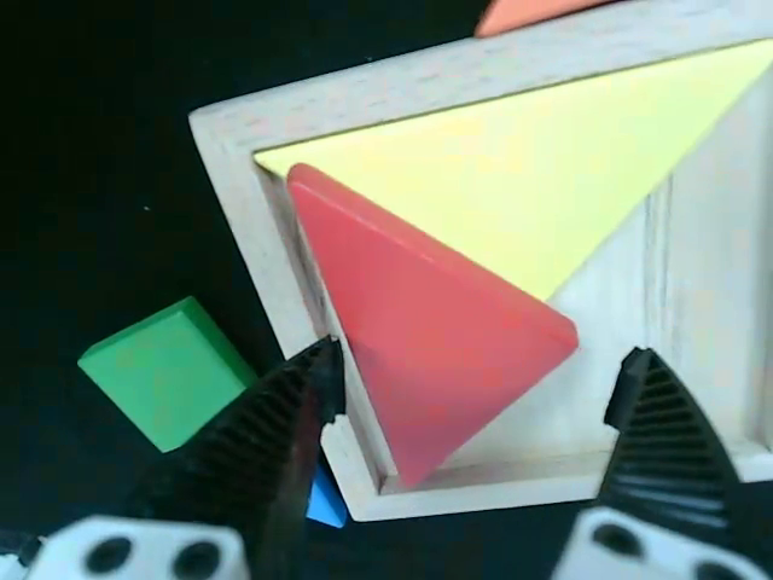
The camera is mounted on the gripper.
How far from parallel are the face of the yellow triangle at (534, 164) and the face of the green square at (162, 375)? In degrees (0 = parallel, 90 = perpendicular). 1 degree
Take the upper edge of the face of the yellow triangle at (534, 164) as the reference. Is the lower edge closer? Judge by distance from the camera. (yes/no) no
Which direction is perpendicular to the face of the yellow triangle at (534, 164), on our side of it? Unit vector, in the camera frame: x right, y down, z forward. x=-0.03, y=0.49, z=-0.87
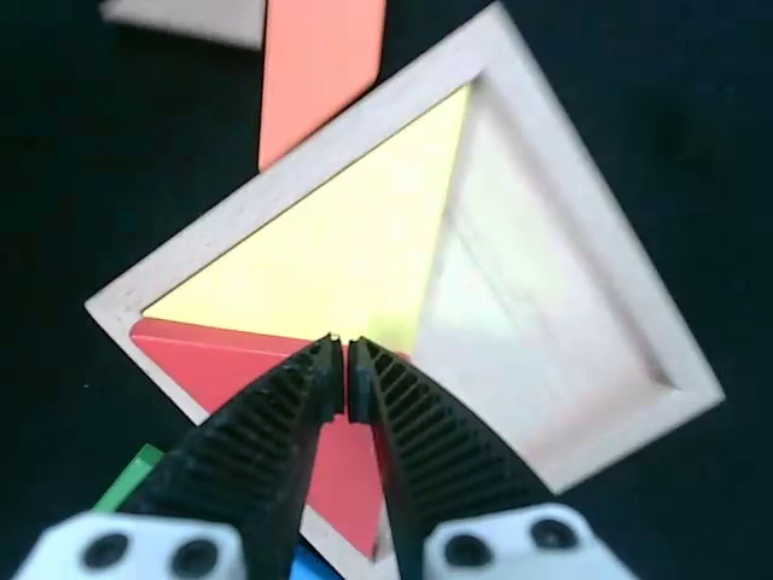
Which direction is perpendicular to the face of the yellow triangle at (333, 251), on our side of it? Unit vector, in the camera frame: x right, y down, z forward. x=0.06, y=0.31, z=-0.95
